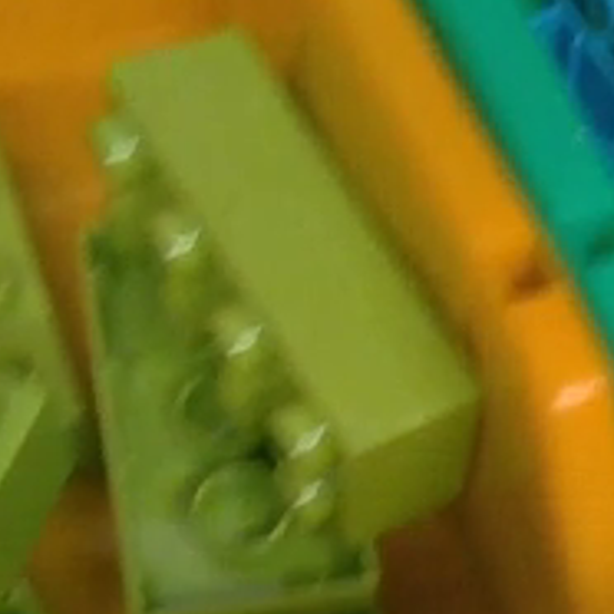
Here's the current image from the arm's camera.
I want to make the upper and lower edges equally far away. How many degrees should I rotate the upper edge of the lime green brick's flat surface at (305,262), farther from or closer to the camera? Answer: turn it 32 deg closer to the camera
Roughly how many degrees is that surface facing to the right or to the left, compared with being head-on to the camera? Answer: 4 deg left
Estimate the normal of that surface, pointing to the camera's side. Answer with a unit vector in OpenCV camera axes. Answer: [-0.06, -0.50, -0.86]
